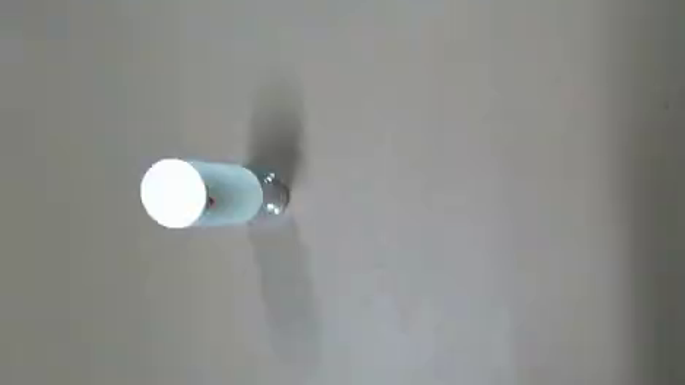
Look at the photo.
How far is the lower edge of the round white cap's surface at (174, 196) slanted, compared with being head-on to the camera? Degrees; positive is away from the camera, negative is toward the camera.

0

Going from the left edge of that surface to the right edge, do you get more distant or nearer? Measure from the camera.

Nearer

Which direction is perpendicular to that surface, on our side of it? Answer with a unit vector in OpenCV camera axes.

[-0.23, -0.02, -0.97]

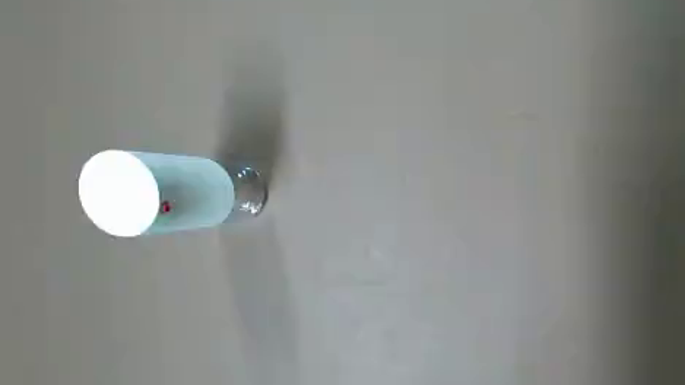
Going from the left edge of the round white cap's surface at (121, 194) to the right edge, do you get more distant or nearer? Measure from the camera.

Nearer

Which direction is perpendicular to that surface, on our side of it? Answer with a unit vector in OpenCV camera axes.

[-0.21, 0.00, -0.98]

